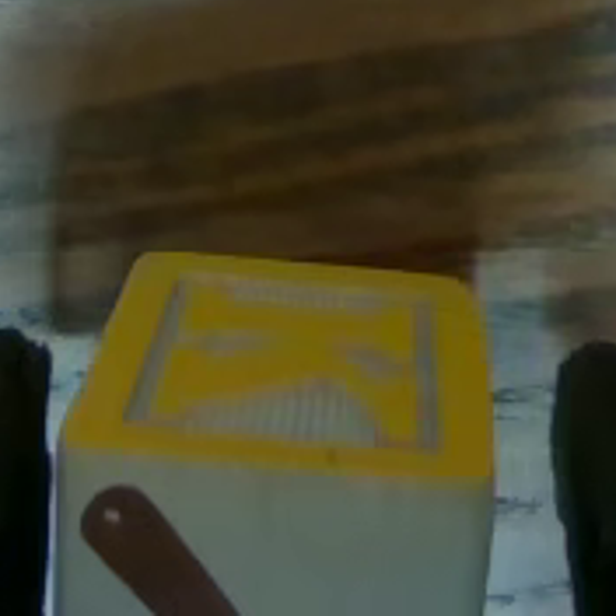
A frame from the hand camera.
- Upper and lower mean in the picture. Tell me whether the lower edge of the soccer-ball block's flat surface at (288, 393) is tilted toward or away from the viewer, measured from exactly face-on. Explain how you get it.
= Normal (right, down, forward): (0.06, -0.86, -0.51)
Result: Toward the viewer.
